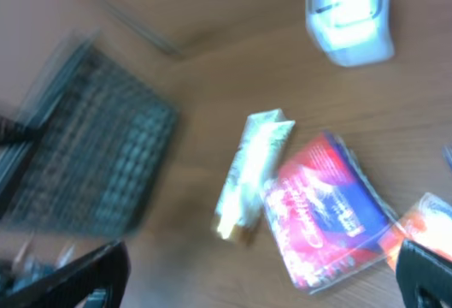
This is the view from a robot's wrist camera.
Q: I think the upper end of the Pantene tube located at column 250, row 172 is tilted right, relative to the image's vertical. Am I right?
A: yes
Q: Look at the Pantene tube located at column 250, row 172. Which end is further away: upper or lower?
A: upper
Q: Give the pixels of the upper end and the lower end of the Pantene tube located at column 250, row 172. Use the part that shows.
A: column 273, row 106 and column 227, row 240
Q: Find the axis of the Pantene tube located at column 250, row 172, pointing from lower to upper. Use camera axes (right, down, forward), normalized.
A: x=0.34, y=-0.88, z=0.33
